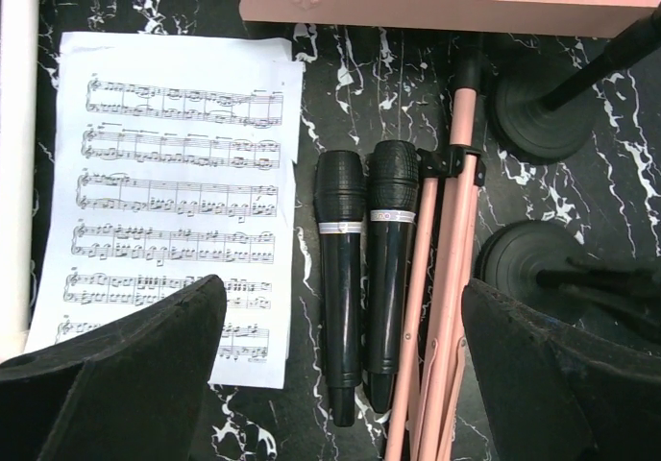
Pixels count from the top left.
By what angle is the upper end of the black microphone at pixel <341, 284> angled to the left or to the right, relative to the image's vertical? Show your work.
Ends: upper <337, 151>; lower <344, 426>
Result: Left by 1°

